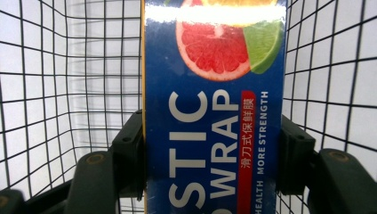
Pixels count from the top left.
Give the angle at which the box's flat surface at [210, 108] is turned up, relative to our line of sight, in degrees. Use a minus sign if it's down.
-5
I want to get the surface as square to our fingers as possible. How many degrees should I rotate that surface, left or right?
Turn it right by 1 deg.
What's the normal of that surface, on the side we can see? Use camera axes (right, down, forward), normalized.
x=-0.01, y=0.08, z=-1.00
